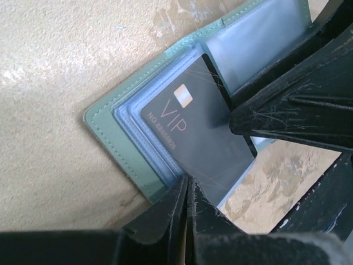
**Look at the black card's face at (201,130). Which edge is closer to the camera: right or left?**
Left.

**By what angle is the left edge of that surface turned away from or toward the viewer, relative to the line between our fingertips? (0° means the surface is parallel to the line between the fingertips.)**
Toward by 34 deg.

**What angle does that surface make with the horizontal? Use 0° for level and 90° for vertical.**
6 deg.

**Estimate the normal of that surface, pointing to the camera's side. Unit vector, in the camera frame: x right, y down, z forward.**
(0.49, 0.12, -0.87)

